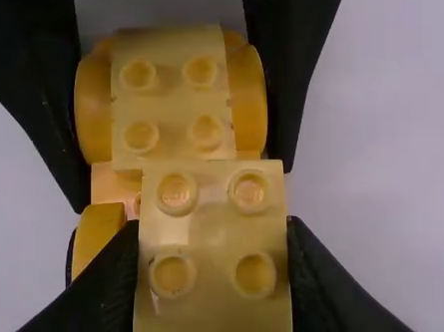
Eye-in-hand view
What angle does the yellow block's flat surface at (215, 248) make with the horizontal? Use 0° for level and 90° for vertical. 2 degrees.
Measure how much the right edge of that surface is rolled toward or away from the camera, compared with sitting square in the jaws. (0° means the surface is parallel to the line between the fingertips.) Away from the camera by 1 degree.
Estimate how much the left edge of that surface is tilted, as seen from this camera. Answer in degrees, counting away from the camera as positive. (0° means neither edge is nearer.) -1
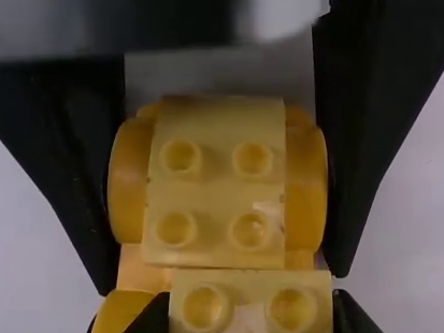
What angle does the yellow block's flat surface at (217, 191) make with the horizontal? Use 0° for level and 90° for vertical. 3 degrees.
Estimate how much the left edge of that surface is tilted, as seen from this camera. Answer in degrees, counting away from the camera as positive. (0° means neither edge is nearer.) 4
